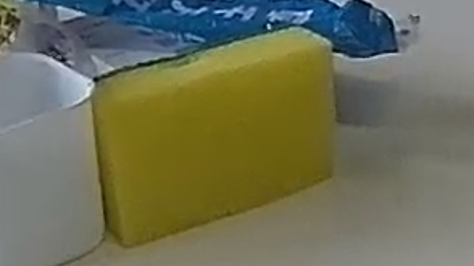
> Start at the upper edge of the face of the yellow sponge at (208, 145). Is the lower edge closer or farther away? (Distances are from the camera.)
farther away
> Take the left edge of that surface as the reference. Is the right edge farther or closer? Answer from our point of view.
farther
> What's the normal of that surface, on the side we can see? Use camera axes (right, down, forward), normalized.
(0.45, 0.26, -0.85)
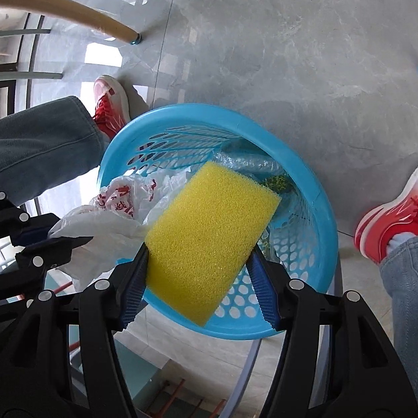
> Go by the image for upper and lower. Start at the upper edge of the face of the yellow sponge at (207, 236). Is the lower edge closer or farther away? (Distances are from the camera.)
closer
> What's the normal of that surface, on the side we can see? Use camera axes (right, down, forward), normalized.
(-0.05, -0.41, -0.91)
